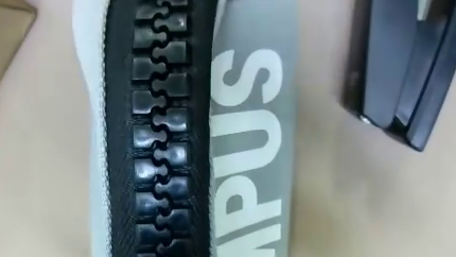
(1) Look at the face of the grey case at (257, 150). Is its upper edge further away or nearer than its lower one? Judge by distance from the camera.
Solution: Nearer
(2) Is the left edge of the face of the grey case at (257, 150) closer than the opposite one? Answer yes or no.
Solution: Yes
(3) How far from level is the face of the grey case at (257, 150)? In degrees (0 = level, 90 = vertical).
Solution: 40°
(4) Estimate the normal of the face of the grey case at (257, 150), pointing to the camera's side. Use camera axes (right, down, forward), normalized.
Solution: (0.64, 0.14, -0.76)
